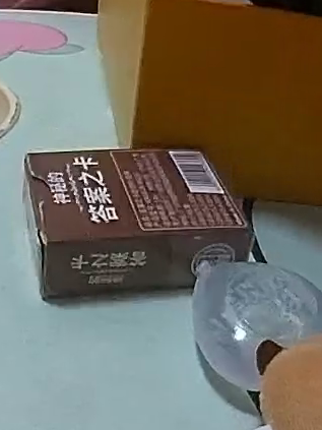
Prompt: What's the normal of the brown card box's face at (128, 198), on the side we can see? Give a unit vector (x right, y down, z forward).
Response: [0.18, -0.75, -0.64]

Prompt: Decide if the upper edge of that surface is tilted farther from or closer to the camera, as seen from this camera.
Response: farther

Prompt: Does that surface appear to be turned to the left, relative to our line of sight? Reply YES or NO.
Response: NO

